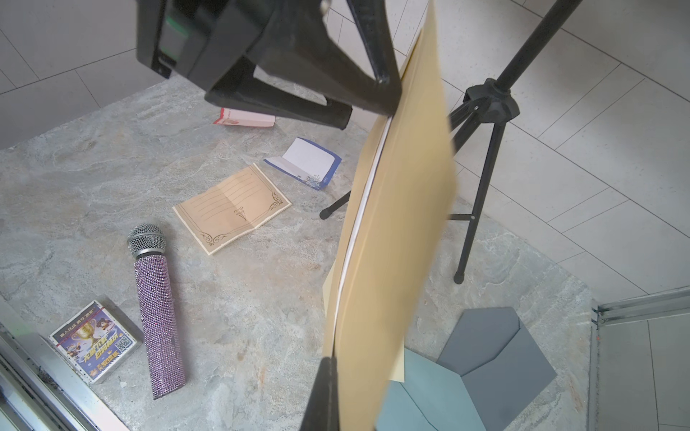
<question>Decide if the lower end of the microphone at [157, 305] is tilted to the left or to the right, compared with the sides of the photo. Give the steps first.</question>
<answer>Ends: lower [169, 392]; upper [145, 223]
Result: Right.</answer>
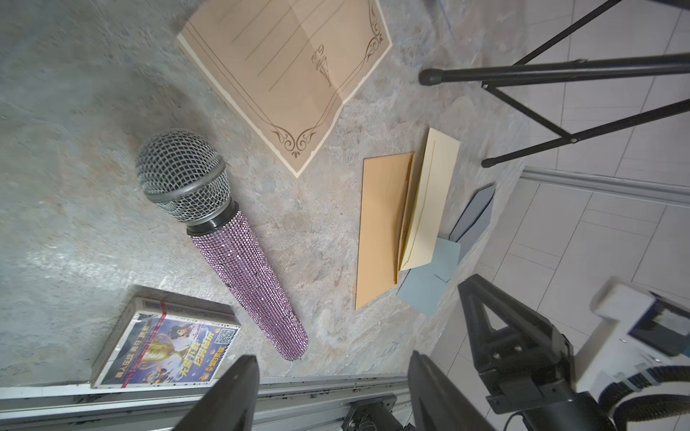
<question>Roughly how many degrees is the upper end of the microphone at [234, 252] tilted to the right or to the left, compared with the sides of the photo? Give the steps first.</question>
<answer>Ends: upper [158, 133]; lower [300, 357]
Result: Left by 32°.</answer>
